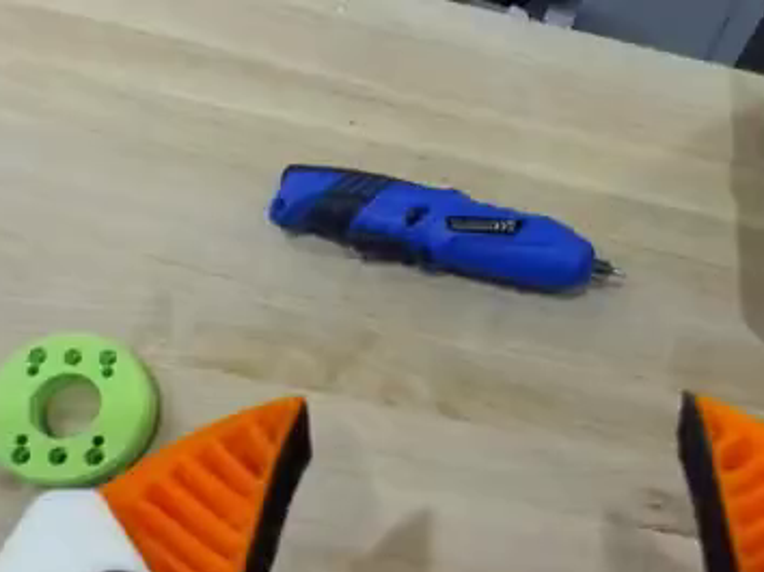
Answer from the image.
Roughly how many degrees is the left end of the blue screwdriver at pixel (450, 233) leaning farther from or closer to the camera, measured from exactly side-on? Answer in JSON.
{"direction": "farther", "degrees": 3}
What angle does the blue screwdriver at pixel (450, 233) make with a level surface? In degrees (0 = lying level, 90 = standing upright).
2 degrees
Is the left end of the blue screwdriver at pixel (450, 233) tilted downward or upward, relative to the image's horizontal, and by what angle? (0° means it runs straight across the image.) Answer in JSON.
{"direction": "up", "degrees": 14}
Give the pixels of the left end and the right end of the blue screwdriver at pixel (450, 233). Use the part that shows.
(274, 189) and (619, 277)
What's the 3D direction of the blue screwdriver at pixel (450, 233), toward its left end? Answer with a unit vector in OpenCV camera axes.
(-0.96, -0.24, 0.11)
